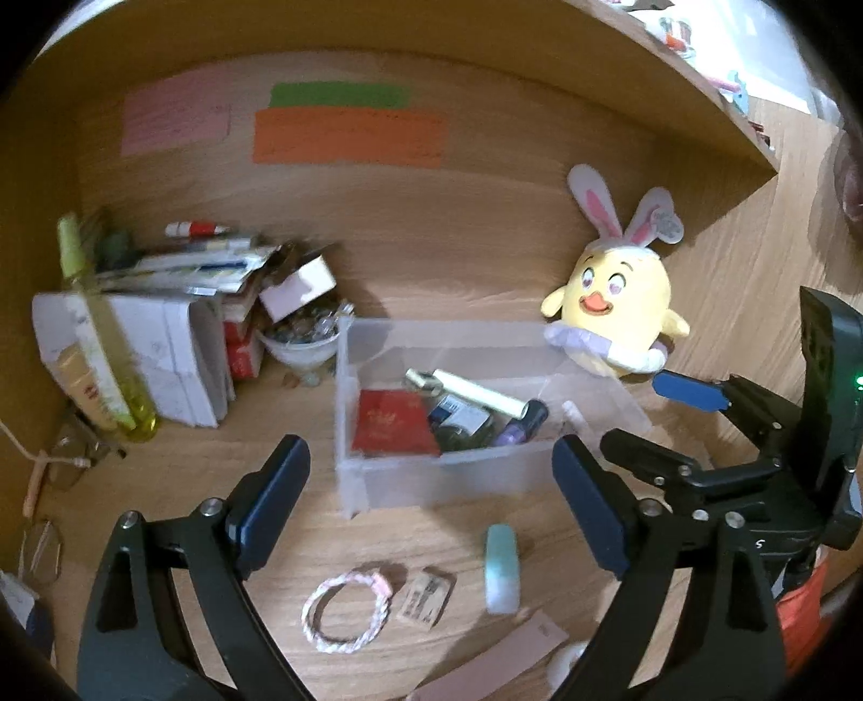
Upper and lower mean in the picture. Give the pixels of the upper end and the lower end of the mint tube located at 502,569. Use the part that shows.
500,523 and 503,615
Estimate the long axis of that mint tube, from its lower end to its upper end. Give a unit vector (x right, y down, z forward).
(0.07, -0.59, 0.81)
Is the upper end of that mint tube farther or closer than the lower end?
Farther
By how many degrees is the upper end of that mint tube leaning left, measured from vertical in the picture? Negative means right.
2
